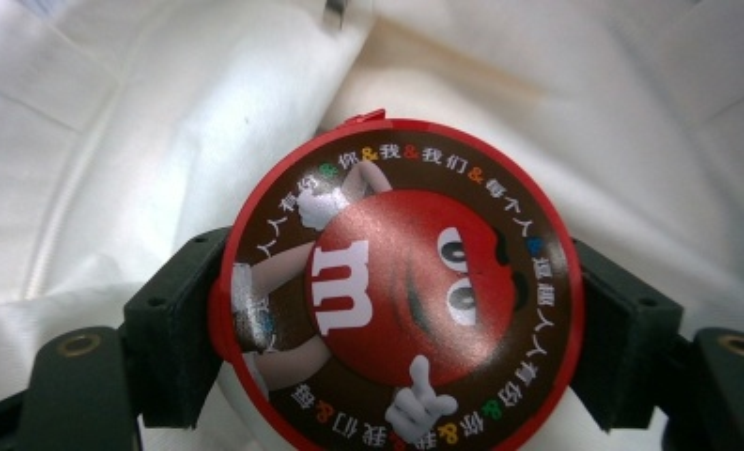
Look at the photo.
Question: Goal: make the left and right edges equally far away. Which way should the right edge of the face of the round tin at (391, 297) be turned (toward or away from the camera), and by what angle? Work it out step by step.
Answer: Normal (right, down, forward): x=0.05, y=-0.23, z=-0.97
Result: Turn it 6° toward the camera.

